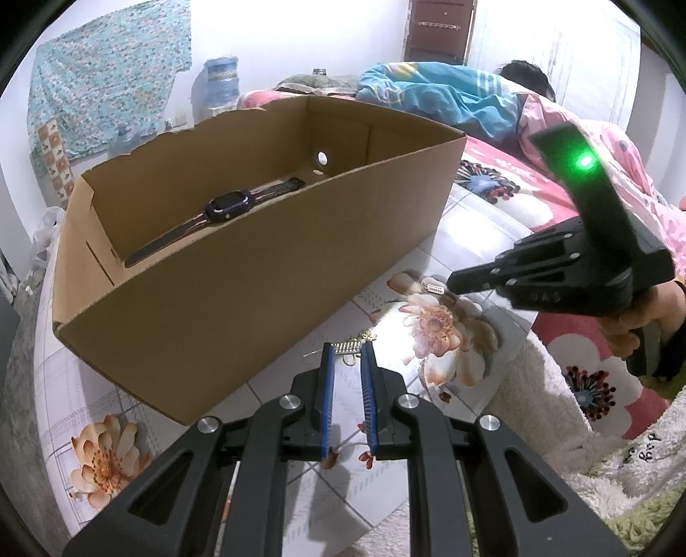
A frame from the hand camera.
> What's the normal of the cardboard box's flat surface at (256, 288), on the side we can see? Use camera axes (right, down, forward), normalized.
x=0.72, y=0.56, z=-0.42
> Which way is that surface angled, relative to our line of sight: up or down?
down
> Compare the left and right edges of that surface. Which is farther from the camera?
the right edge
